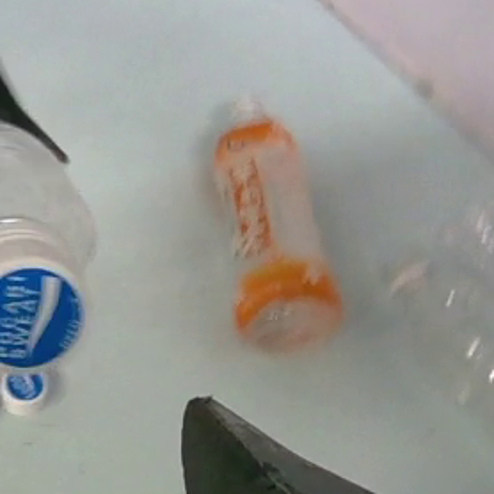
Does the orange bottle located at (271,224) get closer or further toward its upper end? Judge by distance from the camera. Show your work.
Ends: upper (243,99); lower (298,348)
Axis, lower to upper (right, down, forward): (-0.15, -0.77, 0.61)
Result: Further.
